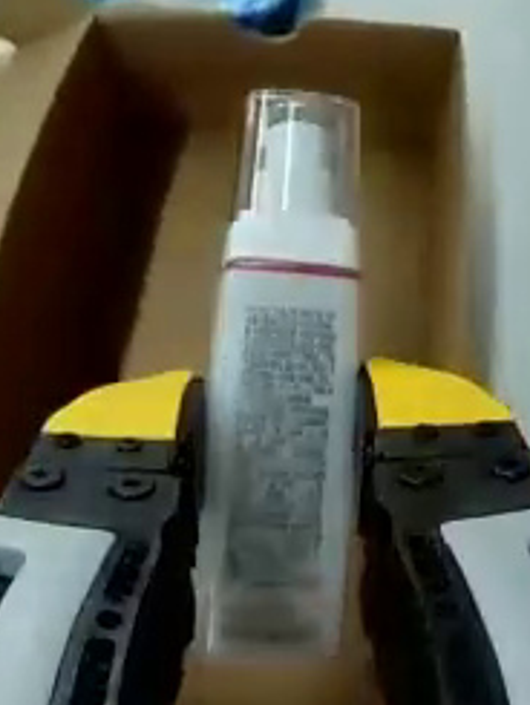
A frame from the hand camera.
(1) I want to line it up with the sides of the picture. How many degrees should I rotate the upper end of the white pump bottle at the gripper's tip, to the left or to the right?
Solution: turn it to the left by 3 degrees
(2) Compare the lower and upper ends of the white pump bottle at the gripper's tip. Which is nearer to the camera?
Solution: the lower end
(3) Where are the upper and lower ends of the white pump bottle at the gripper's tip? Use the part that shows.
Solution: <300, 90> and <268, 663>
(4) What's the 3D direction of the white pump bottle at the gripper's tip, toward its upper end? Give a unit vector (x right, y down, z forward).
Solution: x=0.07, y=-0.97, z=0.21
